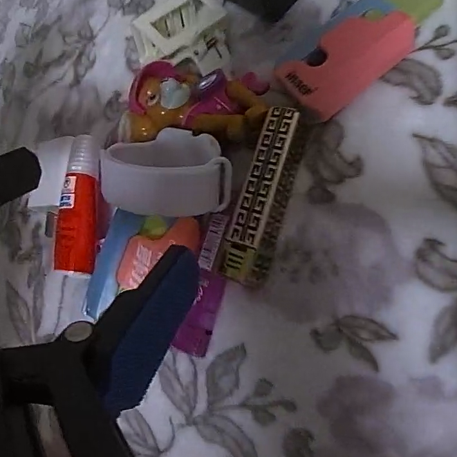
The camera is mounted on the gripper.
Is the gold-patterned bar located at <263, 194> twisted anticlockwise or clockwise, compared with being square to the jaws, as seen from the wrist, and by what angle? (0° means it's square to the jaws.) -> 18 deg clockwise
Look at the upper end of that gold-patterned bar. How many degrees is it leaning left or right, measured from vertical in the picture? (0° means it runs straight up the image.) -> 17 deg right
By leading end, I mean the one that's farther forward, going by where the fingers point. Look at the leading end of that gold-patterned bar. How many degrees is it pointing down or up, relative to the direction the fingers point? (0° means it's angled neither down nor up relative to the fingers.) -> 55 deg up
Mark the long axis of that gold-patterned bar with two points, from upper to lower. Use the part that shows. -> <292, 106> and <237, 283>
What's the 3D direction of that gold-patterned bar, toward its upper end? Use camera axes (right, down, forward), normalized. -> (0.31, -0.95, 0.03)
